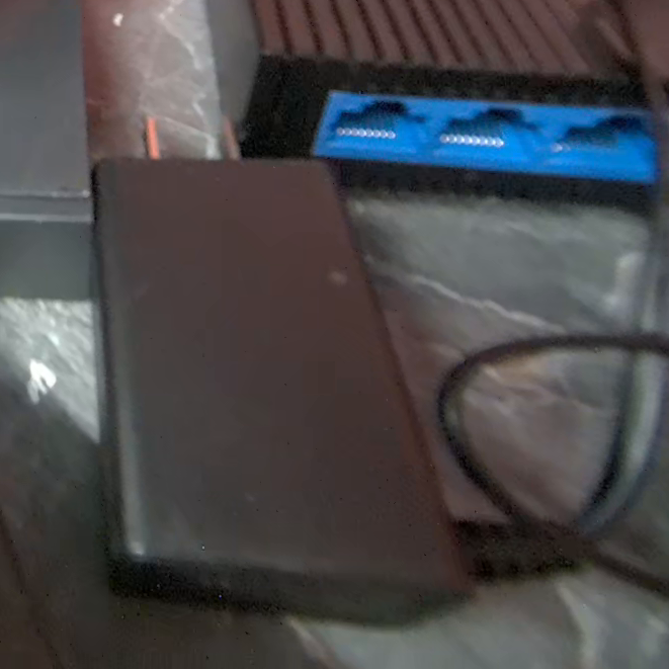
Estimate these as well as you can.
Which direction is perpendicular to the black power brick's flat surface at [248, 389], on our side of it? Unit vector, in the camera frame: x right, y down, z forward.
[0.29, -0.41, -0.87]
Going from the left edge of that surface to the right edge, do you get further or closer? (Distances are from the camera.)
Further.
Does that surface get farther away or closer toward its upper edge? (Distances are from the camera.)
Farther away.
